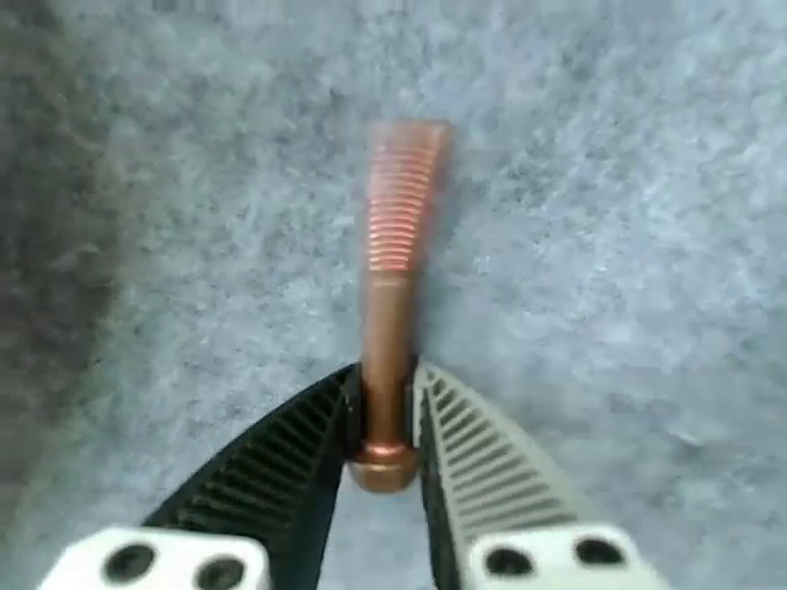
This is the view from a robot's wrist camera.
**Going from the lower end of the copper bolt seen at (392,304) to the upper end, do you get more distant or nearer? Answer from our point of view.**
nearer

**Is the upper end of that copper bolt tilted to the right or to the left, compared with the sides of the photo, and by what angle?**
to the right by 5°

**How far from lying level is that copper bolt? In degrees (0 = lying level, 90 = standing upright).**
1°

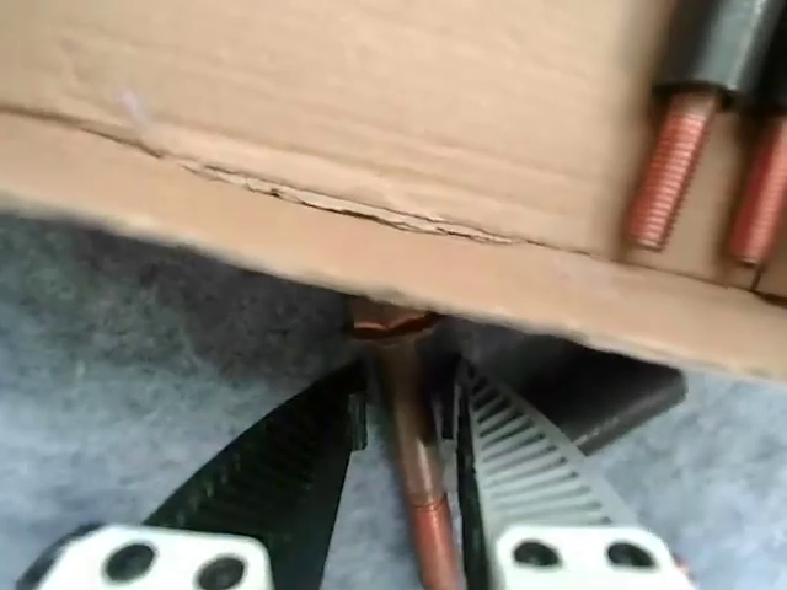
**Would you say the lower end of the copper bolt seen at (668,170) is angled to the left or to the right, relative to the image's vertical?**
to the left

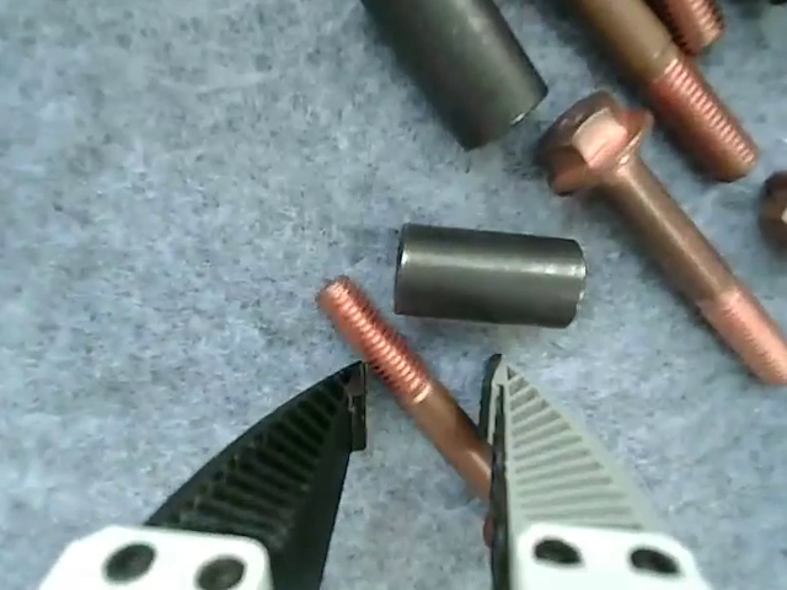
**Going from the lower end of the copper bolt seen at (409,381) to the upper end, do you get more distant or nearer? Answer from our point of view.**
nearer

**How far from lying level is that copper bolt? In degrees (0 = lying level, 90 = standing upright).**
4°

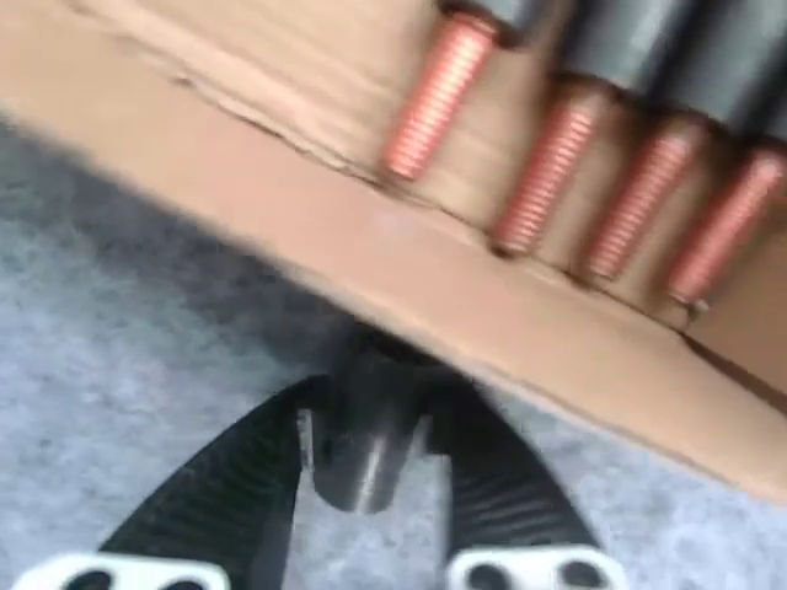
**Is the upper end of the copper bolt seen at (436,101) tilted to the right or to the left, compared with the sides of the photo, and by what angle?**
to the right by 27°

